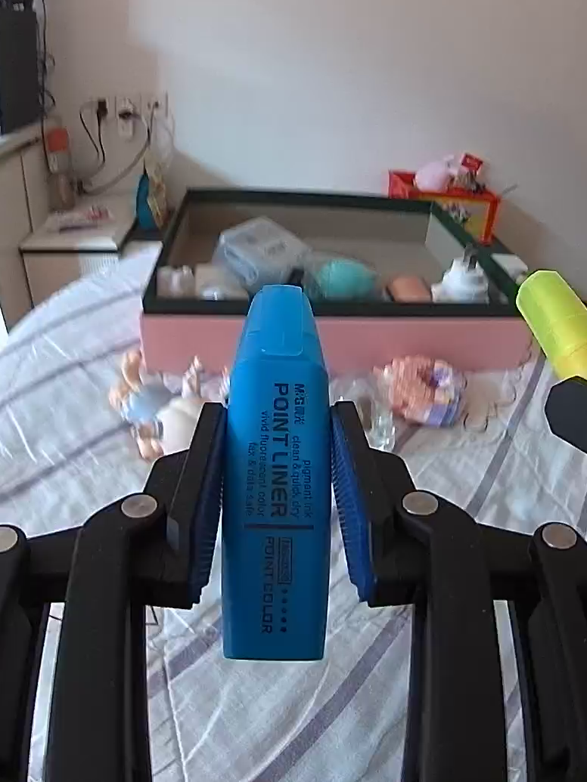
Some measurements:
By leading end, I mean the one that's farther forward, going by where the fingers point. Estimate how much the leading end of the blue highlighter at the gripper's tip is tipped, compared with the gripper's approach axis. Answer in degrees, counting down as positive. -44
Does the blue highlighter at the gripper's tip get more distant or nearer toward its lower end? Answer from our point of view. Nearer.
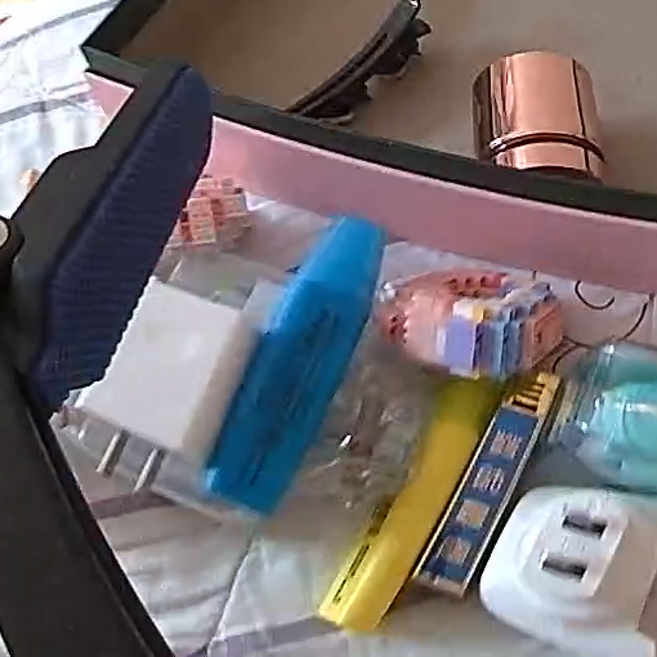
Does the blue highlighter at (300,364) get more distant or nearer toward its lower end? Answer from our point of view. Nearer.
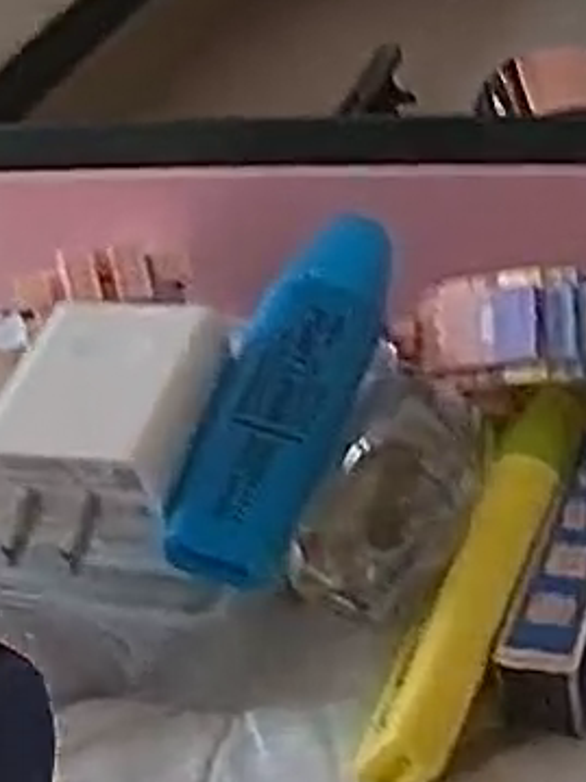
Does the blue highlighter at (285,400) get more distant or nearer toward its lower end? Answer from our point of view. Nearer.
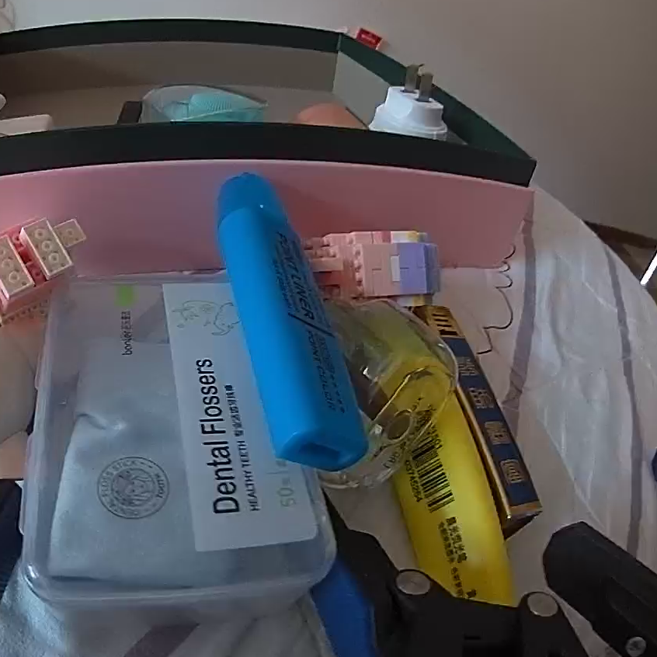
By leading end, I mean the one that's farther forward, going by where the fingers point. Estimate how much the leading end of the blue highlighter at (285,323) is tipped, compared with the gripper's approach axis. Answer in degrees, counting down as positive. -36
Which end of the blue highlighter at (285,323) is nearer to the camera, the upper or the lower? Lower.
